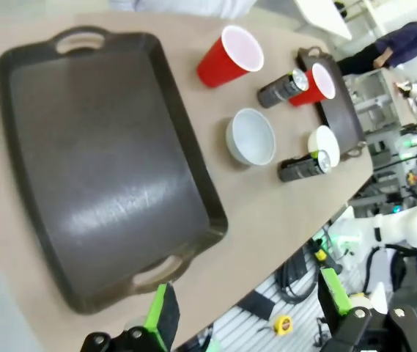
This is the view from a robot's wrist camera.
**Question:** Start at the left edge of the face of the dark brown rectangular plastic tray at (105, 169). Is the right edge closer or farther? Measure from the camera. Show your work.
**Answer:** Normal (right, down, forward): [0.57, -0.20, -0.80]
Result: farther

